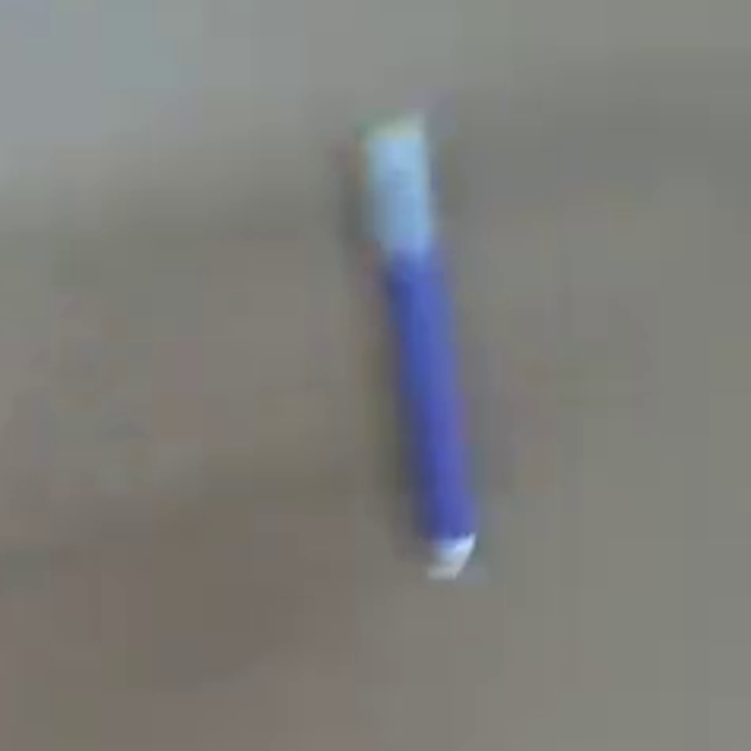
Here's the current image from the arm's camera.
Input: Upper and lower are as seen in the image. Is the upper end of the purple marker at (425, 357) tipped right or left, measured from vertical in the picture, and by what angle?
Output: 8 deg left
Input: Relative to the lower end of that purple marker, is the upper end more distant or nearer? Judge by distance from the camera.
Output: nearer
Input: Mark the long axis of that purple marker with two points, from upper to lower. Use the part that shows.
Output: (393, 120) and (455, 577)
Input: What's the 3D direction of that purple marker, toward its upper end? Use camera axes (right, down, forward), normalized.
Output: (-0.17, -0.96, -0.24)
